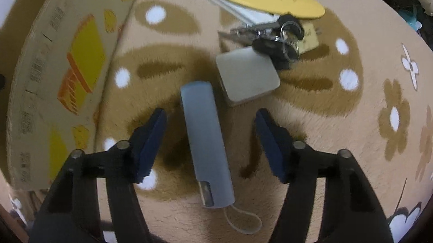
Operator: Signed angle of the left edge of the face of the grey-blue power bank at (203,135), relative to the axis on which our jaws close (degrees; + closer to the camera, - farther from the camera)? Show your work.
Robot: Normal (right, down, forward): x=-0.07, y=-0.08, z=-0.99
Line between the fingertips: x=1.00, y=0.00, z=0.04
Result: -6
